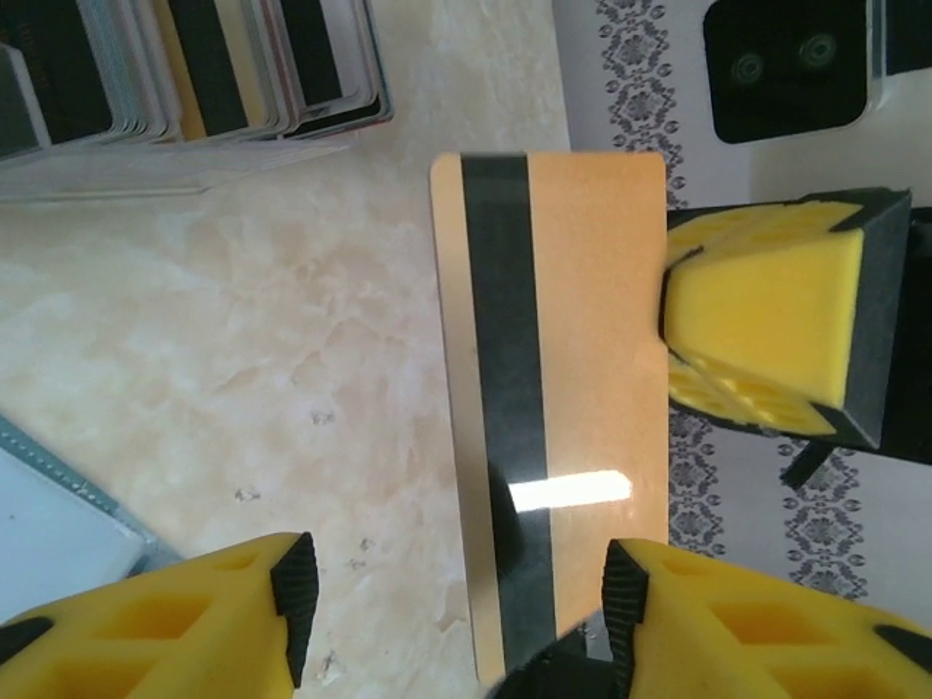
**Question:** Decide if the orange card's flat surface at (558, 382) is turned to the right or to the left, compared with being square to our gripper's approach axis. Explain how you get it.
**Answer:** Normal (right, down, forward): x=0.51, y=0.11, z=-0.85
Fingers: x=-0.01, y=-0.43, z=0.90
Result: to the right

